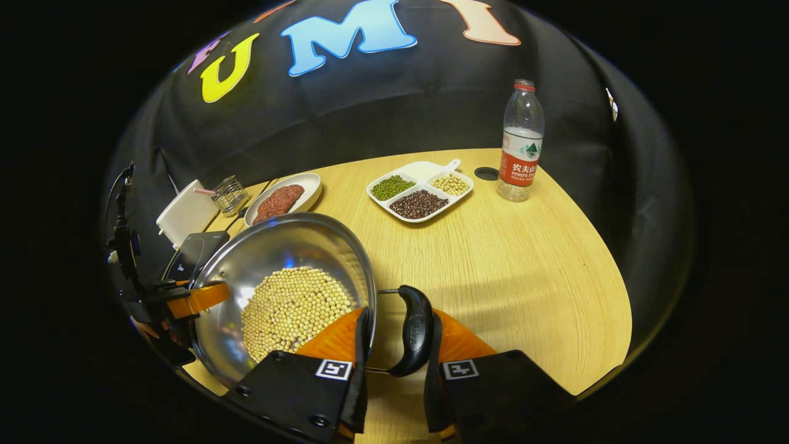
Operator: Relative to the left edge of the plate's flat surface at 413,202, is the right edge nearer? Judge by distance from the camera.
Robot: yes
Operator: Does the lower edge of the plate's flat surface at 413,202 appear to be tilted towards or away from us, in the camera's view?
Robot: towards
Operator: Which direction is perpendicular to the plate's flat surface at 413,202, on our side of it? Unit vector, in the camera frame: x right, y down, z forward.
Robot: [-0.21, -0.70, -0.69]
